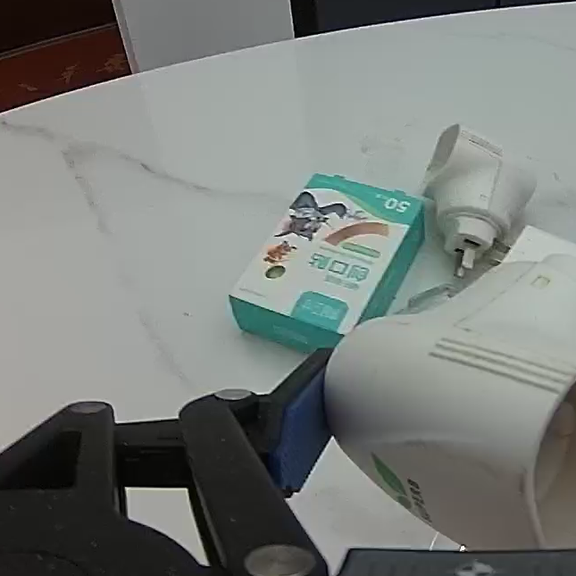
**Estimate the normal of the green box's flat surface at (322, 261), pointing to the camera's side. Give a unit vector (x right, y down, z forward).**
(-0.17, -0.63, -0.76)

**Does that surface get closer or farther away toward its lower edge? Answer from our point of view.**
closer

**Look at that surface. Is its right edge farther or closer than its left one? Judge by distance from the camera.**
closer

